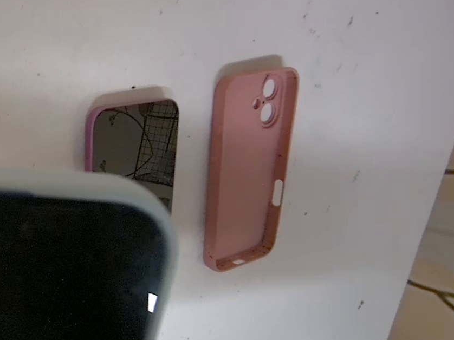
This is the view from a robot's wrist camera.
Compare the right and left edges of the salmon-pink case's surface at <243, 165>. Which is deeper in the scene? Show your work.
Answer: Normal (right, down, forward): [0.79, 0.19, -0.58]
Result: Right
